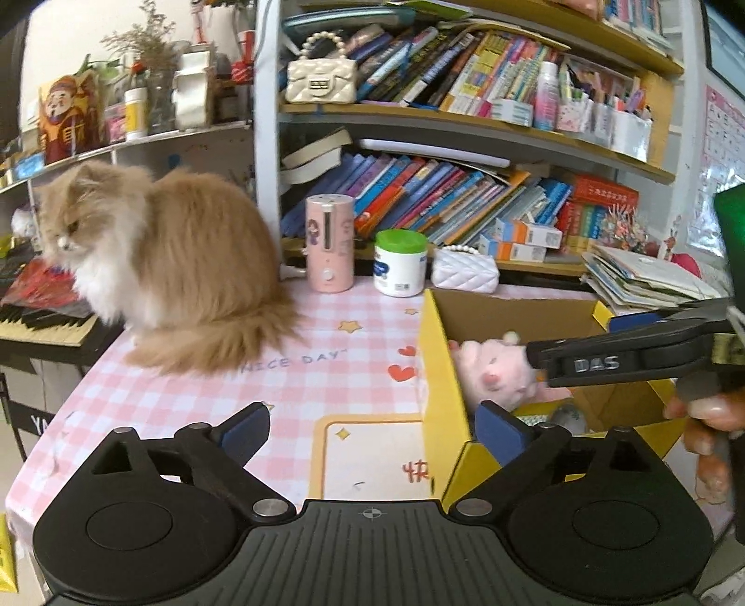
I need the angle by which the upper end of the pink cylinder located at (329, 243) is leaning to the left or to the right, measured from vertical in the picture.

To the left by 3°

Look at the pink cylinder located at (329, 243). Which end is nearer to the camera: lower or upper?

The upper end

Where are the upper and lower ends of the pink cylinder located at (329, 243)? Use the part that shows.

(326, 194) and (331, 293)

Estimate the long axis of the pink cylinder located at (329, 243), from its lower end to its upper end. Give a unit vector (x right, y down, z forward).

x=0.00, y=-0.88, z=-0.48

